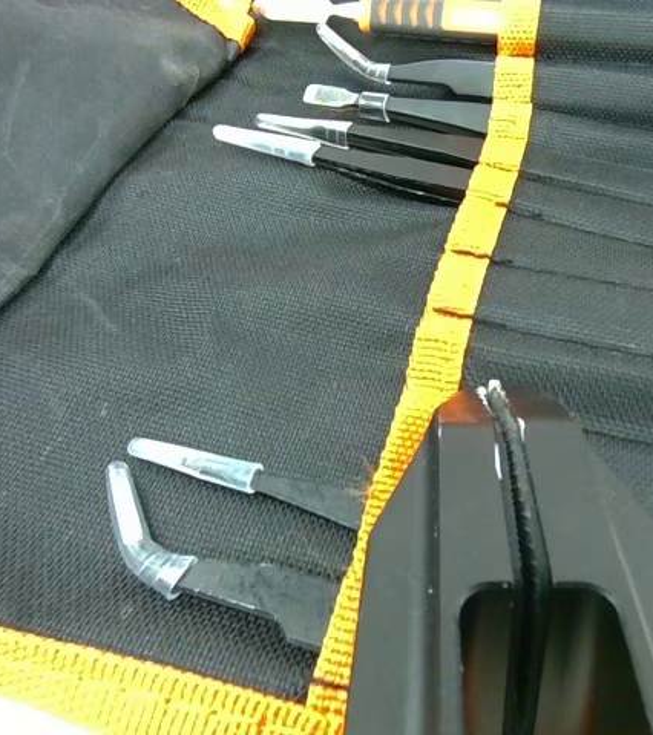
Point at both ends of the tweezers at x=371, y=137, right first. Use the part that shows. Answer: x=481, y=154 and x=256, y=121
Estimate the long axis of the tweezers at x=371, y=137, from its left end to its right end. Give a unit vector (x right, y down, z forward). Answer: x=0.91, y=0.22, z=-0.36
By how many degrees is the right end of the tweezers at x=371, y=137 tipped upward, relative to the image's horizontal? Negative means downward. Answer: -9
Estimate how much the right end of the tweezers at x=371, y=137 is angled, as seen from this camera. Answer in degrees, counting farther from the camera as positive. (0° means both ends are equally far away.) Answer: -22
